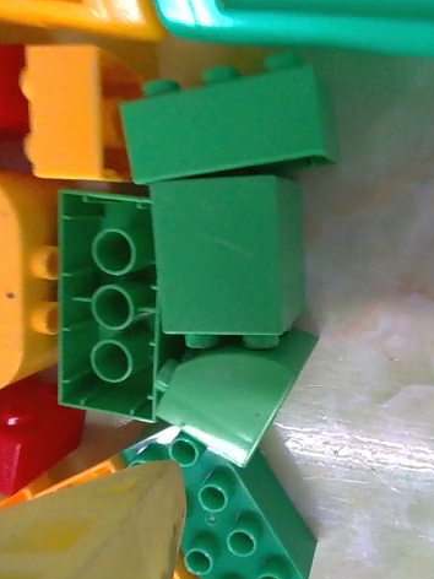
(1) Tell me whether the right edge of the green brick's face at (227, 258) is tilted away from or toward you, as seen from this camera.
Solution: Toward.
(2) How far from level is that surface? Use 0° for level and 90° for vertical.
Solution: 1°.
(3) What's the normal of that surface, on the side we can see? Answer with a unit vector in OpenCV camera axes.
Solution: (-0.36, 0.15, -0.92)
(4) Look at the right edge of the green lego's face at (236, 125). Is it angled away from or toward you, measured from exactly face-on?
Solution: Toward.
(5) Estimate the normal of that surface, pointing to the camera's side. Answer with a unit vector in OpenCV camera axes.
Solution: (-0.36, 0.19, -0.91)
